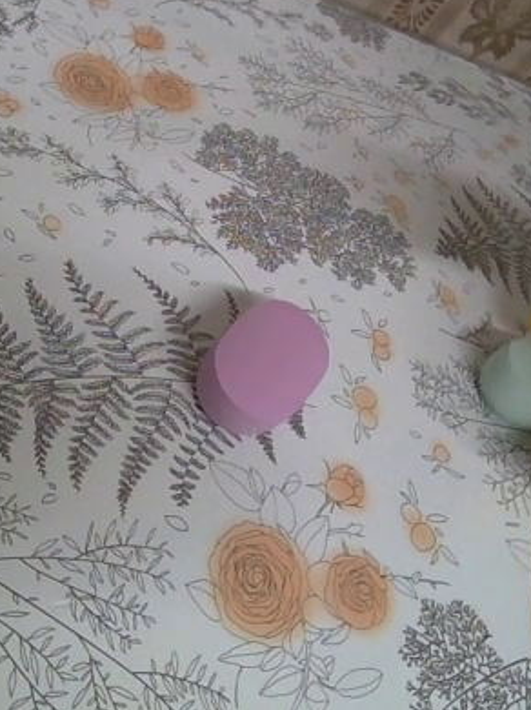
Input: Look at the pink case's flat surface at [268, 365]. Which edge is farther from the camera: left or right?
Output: right
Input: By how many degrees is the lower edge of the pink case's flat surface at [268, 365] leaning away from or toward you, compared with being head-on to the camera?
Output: toward by 26 degrees
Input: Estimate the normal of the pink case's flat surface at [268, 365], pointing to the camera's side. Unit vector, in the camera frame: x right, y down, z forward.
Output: (0.49, -0.39, -0.78)
